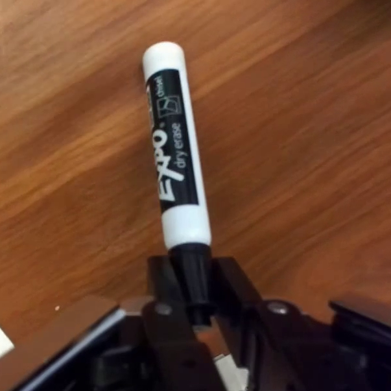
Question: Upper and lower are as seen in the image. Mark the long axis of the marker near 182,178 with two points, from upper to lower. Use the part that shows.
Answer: 162,42 and 200,308

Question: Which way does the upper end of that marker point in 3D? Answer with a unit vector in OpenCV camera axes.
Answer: x=-0.15, y=-0.92, z=0.37

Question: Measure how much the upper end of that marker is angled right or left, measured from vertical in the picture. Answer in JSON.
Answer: {"direction": "left", "degrees": 8}

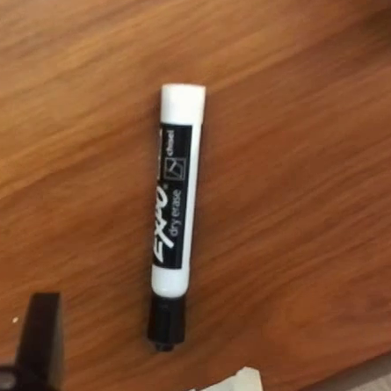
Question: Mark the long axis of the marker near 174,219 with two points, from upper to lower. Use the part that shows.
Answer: 183,85 and 165,351

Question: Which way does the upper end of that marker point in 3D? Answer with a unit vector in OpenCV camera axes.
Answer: x=0.07, y=-0.97, z=-0.22

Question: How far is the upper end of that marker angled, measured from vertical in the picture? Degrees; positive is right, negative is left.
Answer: 4

